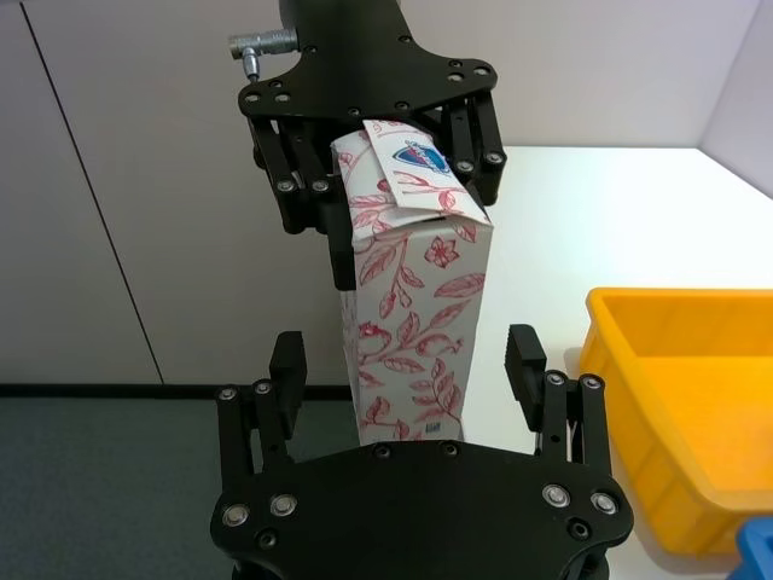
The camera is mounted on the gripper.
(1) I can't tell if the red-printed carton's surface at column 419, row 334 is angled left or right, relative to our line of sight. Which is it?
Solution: right
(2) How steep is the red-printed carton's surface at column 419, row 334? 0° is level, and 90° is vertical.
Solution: 89°
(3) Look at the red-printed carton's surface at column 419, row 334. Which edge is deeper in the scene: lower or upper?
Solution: lower
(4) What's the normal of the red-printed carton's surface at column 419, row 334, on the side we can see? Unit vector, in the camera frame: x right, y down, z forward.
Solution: [0.17, 0.60, -0.78]
